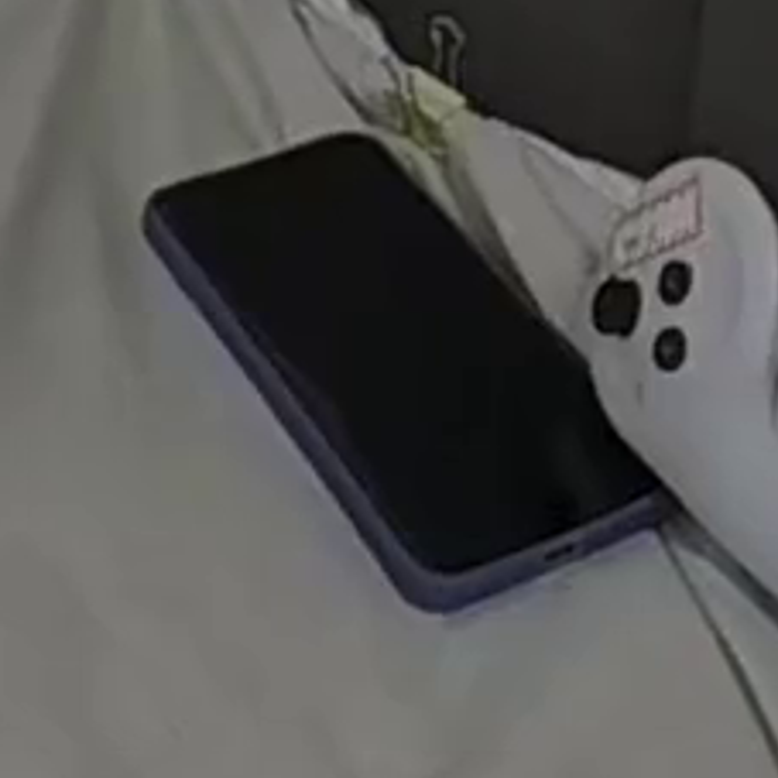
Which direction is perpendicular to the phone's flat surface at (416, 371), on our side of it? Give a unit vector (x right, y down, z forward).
(0.13, -0.74, -0.66)
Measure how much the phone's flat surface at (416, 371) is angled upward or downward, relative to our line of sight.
Upward by 49 degrees.
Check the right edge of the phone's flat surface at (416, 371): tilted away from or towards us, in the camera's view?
Away from us.
